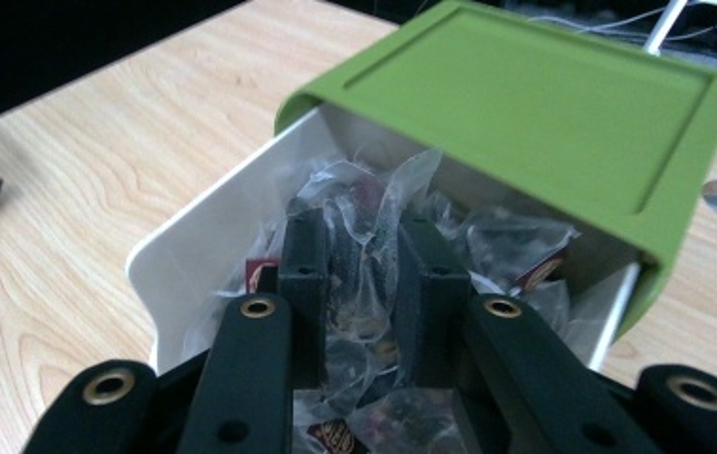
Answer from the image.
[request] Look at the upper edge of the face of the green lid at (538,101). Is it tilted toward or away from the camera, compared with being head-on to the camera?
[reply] Away.
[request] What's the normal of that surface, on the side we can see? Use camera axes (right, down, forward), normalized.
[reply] [0.04, -0.66, -0.75]
